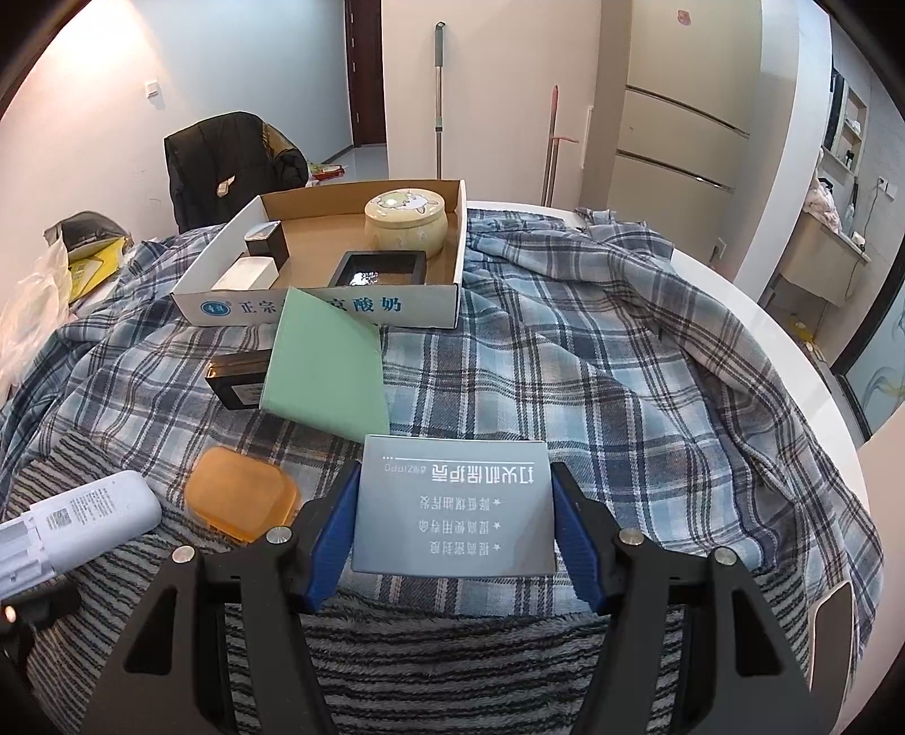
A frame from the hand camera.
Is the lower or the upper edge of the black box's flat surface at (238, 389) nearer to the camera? the upper edge
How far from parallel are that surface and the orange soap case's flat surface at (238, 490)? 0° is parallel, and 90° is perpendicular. 85 degrees
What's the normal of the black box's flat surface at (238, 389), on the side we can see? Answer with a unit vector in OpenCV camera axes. (0.13, 0.69, -0.71)
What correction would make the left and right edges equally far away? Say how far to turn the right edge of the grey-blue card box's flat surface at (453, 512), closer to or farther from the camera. 0 degrees
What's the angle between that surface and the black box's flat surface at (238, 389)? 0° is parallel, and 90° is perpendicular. 76 degrees
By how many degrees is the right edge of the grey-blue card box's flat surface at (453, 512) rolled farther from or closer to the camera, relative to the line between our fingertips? 0 degrees
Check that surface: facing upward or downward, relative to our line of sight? upward
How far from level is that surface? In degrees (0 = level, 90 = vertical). 8 degrees
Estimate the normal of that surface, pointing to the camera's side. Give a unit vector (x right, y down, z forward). (0.00, -0.53, -0.84)
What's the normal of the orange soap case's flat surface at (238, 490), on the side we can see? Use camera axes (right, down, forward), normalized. (0.03, -0.66, -0.75)
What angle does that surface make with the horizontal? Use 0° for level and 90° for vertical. 2 degrees
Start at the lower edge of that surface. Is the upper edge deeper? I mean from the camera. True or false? true
